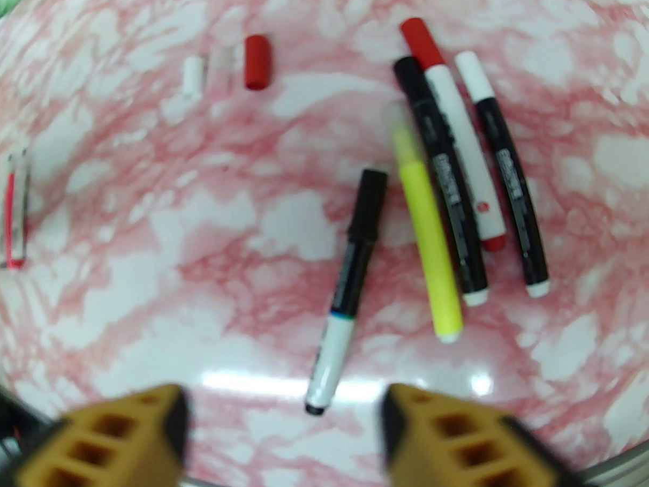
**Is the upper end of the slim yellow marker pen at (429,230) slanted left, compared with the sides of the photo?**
yes

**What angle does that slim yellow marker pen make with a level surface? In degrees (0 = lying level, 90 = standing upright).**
1°

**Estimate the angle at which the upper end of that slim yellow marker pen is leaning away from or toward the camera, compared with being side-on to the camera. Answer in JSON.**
{"direction": "away", "degrees": 2}

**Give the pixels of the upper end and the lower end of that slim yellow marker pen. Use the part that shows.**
(397,120) and (450,342)

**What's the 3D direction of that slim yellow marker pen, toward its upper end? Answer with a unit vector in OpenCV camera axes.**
(-0.22, -0.97, 0.07)

